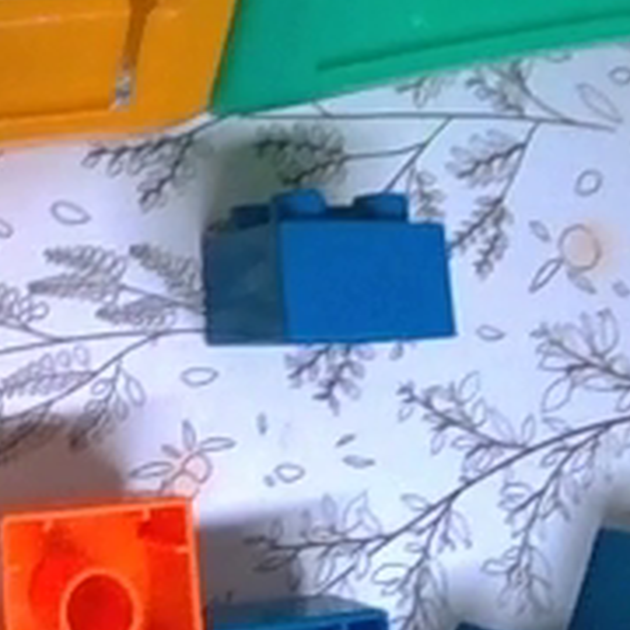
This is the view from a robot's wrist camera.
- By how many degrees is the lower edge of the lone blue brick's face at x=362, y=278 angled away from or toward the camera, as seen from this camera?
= Toward by 5°
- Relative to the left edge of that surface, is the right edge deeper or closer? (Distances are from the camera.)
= Deeper
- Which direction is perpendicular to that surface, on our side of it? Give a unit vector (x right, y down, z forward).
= (0.47, -0.04, -0.88)
